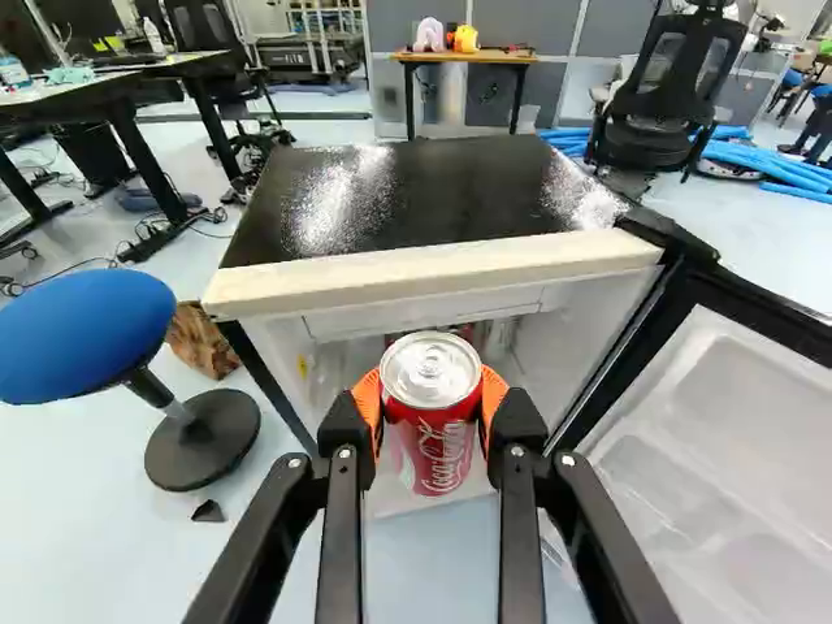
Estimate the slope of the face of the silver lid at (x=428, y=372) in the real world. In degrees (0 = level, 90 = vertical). 1 degree
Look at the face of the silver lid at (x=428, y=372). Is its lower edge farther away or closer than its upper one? closer
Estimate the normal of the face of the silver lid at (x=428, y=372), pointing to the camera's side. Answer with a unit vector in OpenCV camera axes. [-0.01, -0.71, -0.71]
